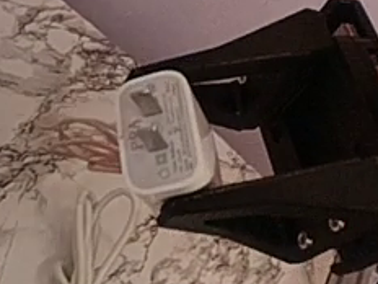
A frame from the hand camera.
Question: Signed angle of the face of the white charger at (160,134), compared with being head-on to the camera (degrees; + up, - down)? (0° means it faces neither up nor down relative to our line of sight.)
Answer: 22

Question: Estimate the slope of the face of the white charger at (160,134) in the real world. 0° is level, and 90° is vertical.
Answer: 53 degrees

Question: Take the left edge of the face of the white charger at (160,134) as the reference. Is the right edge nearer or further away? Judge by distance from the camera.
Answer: Nearer

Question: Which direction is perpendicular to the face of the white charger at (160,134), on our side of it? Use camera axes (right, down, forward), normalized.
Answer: [-0.23, -0.35, -0.91]

